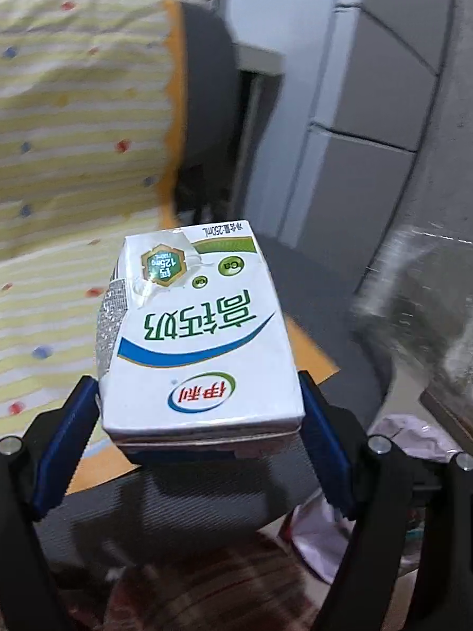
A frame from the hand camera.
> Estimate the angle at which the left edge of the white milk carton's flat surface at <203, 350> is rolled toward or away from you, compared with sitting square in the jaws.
Away by 8 deg
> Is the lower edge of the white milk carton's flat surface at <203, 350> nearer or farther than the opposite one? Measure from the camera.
Nearer
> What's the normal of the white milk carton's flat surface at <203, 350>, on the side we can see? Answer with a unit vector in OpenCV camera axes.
[-0.03, -0.67, -0.74]
